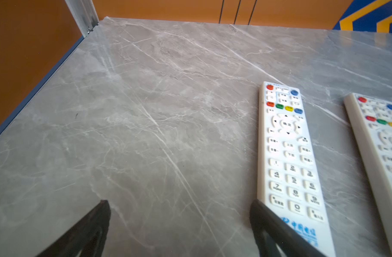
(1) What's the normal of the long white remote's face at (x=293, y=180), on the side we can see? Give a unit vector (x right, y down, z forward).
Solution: (0.04, -0.58, -0.81)
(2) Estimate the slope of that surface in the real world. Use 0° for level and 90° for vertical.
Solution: 4°
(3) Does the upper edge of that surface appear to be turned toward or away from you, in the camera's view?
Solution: away from me
